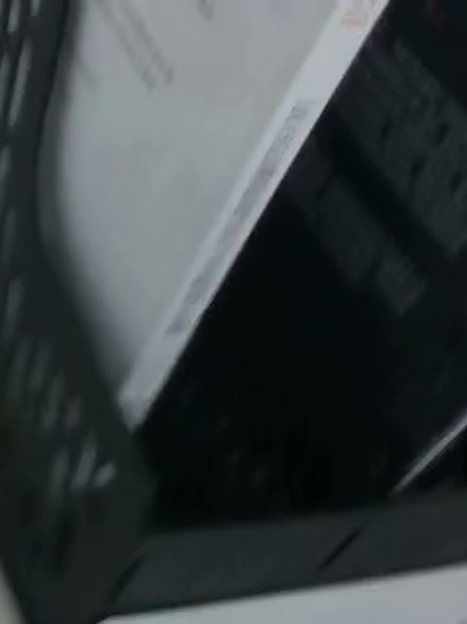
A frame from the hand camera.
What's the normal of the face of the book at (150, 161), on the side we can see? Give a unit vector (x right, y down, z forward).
[-0.78, 0.08, -0.62]
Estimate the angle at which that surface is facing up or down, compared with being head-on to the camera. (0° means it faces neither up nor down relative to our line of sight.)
2° down
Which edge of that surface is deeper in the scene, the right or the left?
the left edge
